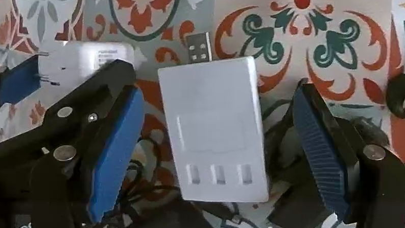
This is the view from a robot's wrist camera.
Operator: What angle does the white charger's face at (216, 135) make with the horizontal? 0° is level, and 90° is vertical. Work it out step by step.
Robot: Normal (right, down, forward): x=-0.38, y=0.27, z=-0.89
Up: x=-0.37, y=0.23, z=-0.90
Result: 3 degrees.
